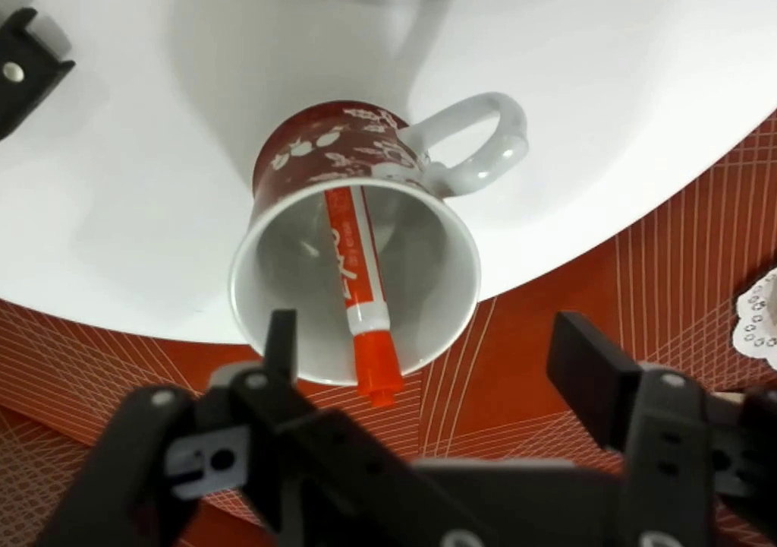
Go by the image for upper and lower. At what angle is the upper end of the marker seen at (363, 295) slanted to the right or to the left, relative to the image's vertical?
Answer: to the left by 11 degrees
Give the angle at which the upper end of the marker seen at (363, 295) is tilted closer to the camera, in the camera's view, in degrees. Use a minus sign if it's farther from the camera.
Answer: -12
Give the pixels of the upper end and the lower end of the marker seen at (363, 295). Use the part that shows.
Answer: (342, 186) and (385, 405)
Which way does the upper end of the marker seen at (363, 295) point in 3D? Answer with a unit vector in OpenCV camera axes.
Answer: [-0.20, -0.95, 0.23]
